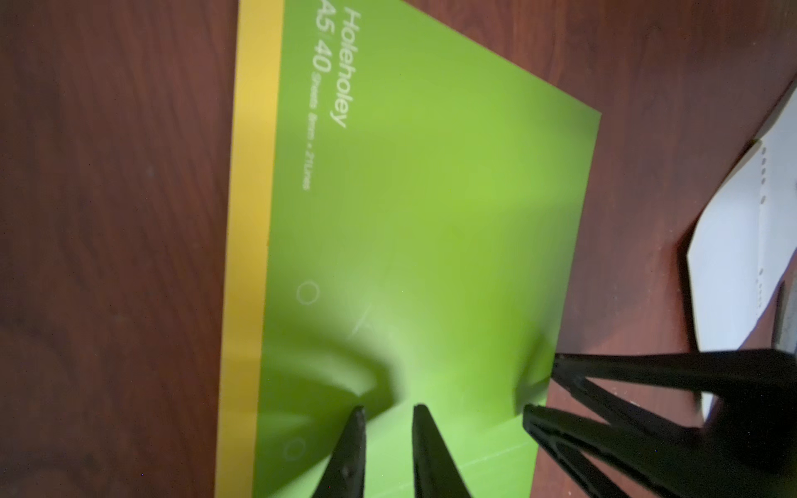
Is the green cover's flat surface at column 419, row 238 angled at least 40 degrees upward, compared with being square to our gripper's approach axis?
no
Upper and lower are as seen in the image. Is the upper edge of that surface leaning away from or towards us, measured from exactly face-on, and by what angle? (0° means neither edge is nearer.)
8 degrees towards
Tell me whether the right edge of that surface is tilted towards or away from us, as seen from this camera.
away
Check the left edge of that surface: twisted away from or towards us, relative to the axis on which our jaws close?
towards
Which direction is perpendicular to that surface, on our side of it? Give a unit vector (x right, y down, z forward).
(0.47, 0.14, -0.87)
